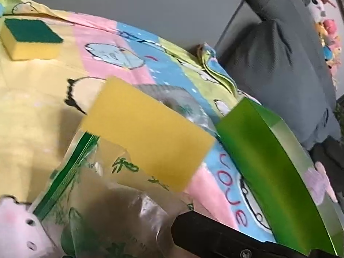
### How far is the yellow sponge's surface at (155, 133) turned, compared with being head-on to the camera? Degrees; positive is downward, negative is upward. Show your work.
Normal (right, down, forward): (0.34, 0.04, -0.94)
Result: 3

